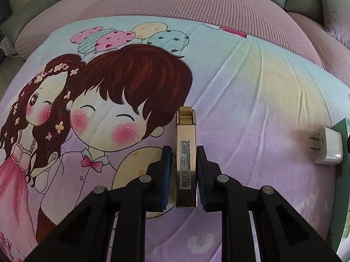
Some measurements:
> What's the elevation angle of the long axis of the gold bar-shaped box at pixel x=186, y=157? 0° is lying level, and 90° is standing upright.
0 degrees.
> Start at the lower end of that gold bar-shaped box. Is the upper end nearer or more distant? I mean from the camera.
More distant.
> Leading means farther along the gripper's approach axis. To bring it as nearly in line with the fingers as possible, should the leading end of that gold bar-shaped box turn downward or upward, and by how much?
Turn it downward by 47 degrees.
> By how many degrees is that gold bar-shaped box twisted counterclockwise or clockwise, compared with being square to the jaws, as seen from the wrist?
Clockwise by 3 degrees.
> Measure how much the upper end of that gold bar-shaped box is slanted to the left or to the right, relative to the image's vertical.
To the right by 1 degree.
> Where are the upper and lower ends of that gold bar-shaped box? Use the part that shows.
x=187, y=106 and x=184, y=207
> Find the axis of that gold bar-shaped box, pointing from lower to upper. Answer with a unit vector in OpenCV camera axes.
x=0.05, y=-0.94, z=0.35
